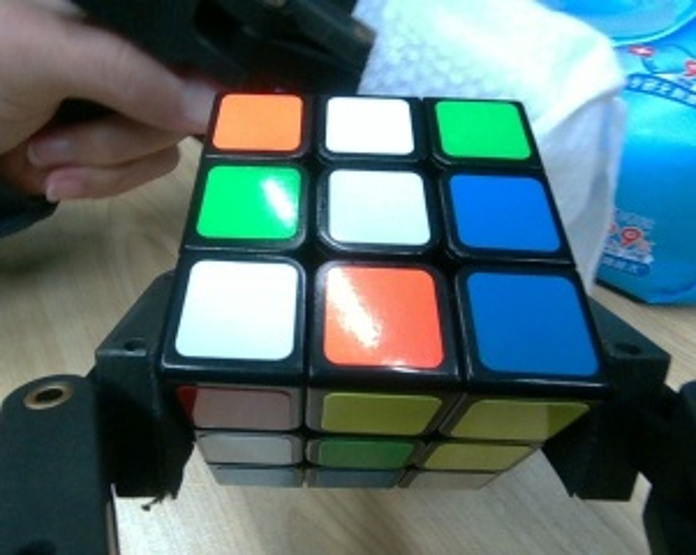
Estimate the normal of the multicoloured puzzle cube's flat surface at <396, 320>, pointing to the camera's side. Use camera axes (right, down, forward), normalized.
[0.08, -0.56, -0.82]

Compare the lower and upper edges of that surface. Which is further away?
upper

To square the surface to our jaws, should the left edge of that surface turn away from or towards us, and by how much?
0°

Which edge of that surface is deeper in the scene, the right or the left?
right

